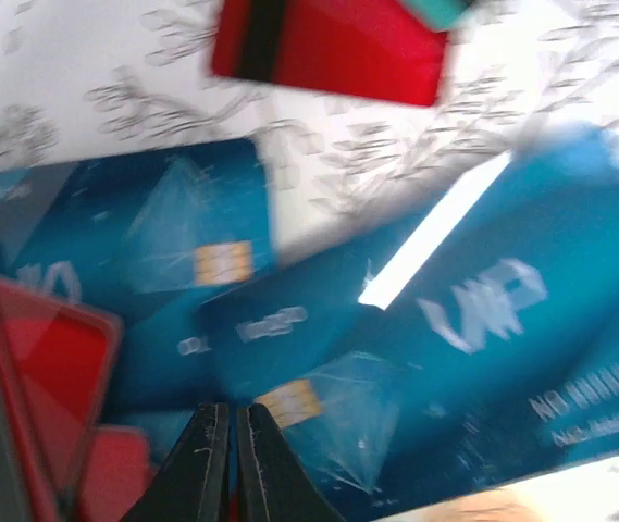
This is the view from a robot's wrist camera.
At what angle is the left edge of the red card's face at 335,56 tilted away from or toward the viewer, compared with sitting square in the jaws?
Away by 8 degrees

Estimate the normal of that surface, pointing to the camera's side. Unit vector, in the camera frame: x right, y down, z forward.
x=0.02, y=-0.03, z=-1.00

